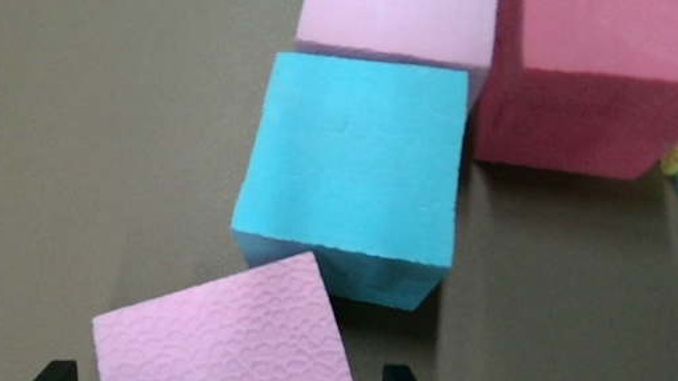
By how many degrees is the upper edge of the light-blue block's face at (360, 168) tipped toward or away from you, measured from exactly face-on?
26° away
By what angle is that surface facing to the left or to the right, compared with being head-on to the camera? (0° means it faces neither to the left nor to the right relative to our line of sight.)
4° right
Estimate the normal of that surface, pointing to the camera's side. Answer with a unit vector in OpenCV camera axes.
(0.03, -0.40, -0.92)
